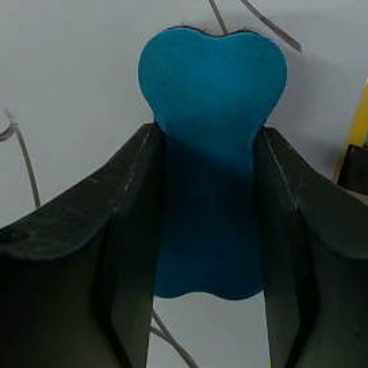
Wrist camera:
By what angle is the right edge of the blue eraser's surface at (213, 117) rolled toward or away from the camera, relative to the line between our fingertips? 1 degree away from the camera.
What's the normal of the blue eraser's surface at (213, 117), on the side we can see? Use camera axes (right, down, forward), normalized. x=-0.03, y=0.24, z=-0.97
